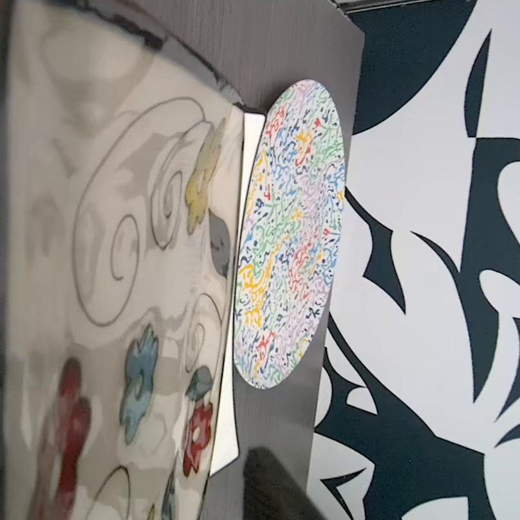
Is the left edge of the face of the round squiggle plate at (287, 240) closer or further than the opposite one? Closer.
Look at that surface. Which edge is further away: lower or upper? Lower.
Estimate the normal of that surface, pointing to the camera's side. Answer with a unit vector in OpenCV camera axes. (0.90, 0.18, -0.40)
